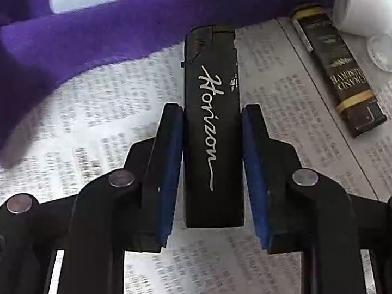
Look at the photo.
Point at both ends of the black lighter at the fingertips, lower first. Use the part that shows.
<215, 227> and <209, 26>
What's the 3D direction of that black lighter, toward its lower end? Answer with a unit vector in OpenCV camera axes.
[0.01, 0.99, -0.12]
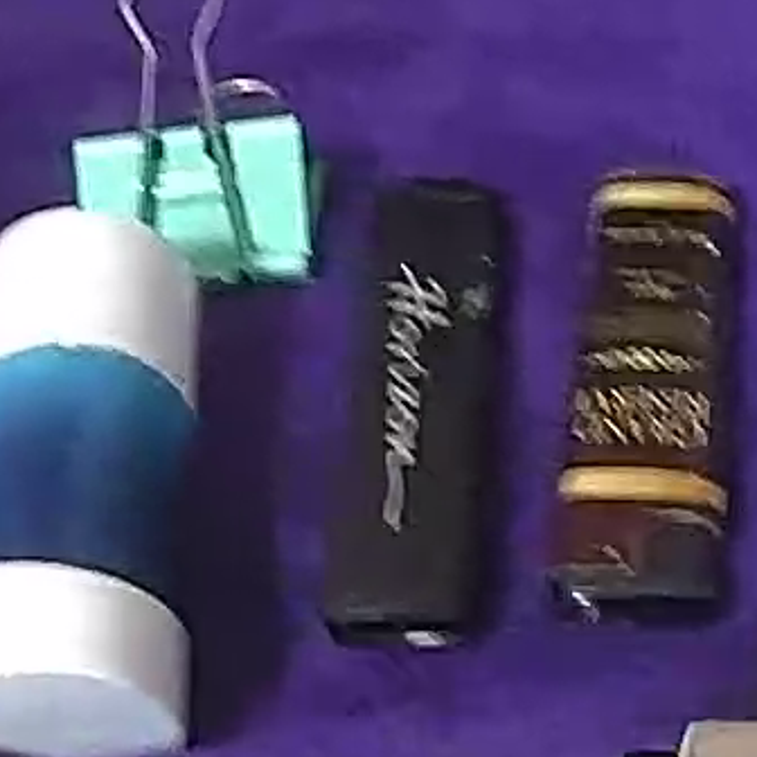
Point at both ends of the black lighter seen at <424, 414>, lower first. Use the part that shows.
<399, 649> and <457, 180>
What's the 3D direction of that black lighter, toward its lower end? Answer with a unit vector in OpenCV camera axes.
[-0.12, 0.81, -0.57]
